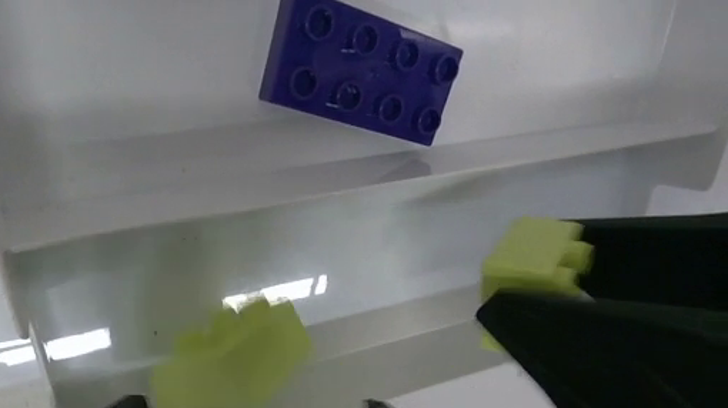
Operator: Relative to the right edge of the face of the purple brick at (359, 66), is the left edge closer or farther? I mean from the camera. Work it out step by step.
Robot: Normal (right, down, forward): (0.53, 0.27, -0.81)
Result: Closer
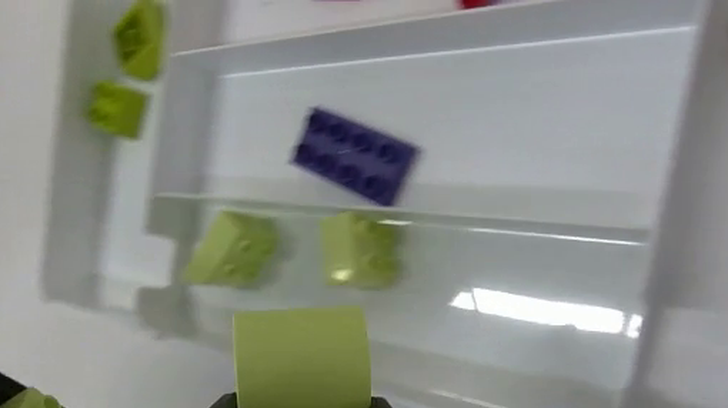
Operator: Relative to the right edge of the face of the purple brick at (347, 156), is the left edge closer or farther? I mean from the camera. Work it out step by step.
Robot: Normal (right, down, forward): (-0.49, -0.20, -0.85)
Result: Farther
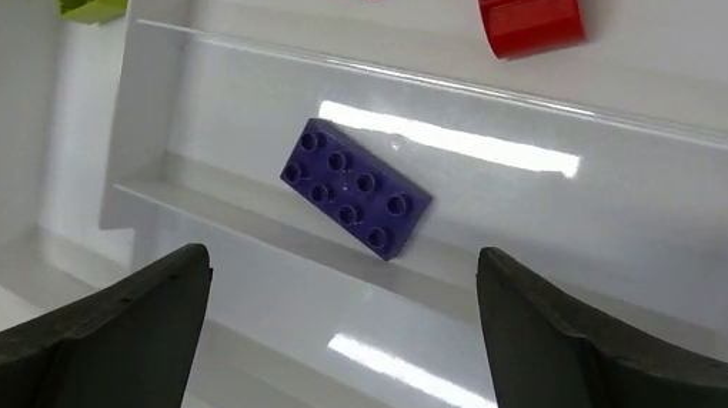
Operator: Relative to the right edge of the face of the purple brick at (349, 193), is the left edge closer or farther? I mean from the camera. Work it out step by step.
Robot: Normal (right, down, forward): (-0.45, 0.08, -0.89)
Result: Farther
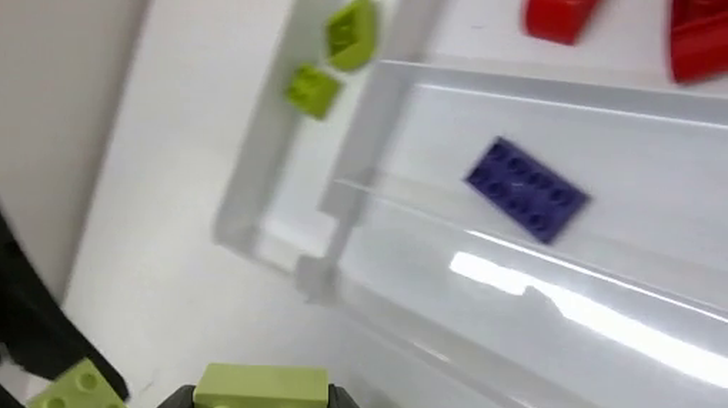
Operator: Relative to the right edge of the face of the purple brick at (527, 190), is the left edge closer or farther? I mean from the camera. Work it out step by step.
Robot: Normal (right, down, forward): (-0.60, -0.27, -0.75)
Result: Farther
